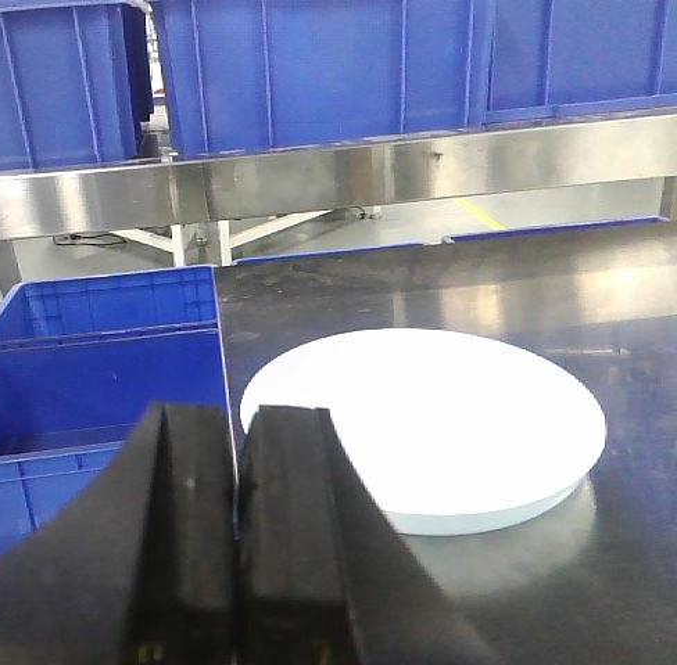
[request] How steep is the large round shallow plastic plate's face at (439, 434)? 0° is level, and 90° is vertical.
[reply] 0 degrees
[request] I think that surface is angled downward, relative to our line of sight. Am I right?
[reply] no
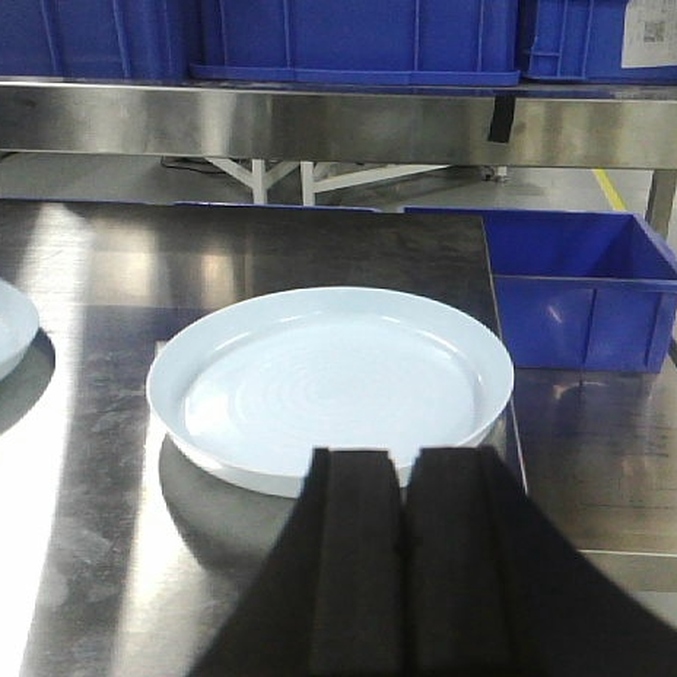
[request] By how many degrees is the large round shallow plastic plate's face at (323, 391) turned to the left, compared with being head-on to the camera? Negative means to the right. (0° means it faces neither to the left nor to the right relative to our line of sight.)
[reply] 4
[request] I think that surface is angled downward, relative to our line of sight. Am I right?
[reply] no
